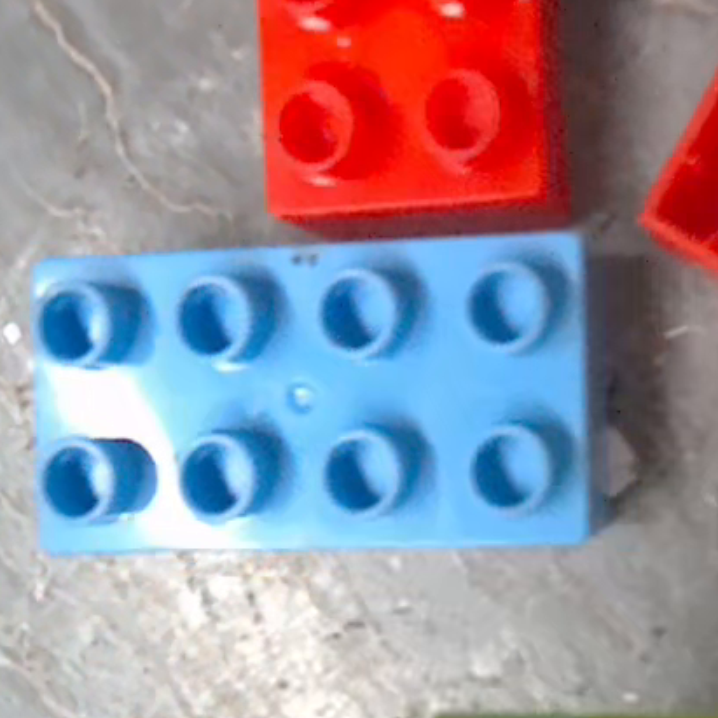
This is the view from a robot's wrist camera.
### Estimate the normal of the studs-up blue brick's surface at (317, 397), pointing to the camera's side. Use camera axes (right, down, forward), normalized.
(-0.34, -0.05, -0.94)

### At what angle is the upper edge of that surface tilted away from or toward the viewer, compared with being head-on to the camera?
away from the viewer by 1 deg

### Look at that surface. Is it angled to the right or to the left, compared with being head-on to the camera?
to the left

